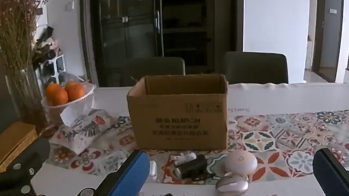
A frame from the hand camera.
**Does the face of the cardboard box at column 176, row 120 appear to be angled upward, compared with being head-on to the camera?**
no

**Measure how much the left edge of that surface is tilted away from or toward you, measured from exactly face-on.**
away from me by 8 degrees

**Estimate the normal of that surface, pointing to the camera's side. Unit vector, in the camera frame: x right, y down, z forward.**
[-0.14, 0.42, -0.90]

